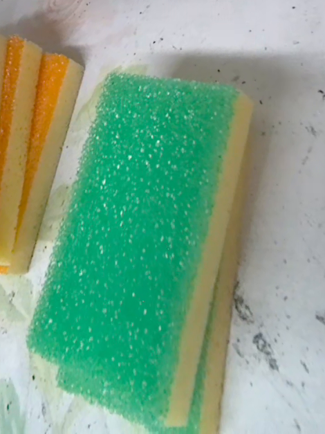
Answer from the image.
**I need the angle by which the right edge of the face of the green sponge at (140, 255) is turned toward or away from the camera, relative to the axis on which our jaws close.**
toward the camera by 31 degrees

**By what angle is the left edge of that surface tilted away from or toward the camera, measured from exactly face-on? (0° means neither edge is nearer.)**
away from the camera by 32 degrees

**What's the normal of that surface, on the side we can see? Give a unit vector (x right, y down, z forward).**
(-0.49, -0.14, -0.86)

